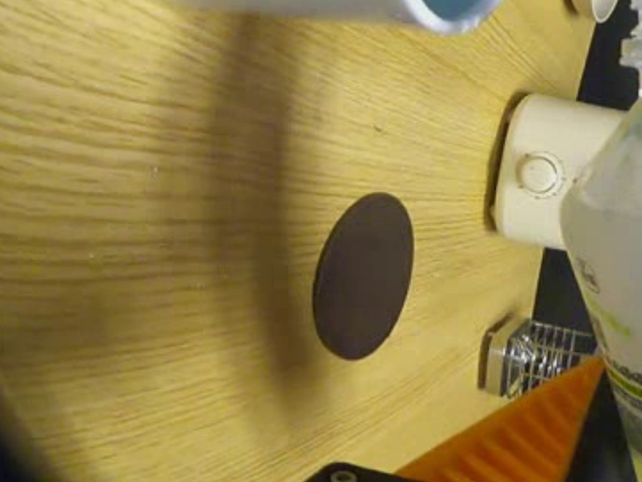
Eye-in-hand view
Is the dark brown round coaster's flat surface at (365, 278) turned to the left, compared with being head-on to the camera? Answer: No.
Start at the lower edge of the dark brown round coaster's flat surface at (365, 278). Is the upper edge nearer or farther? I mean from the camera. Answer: Nearer.
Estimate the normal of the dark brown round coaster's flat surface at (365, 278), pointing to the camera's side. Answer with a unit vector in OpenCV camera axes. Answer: x=0.81, y=0.24, z=-0.54
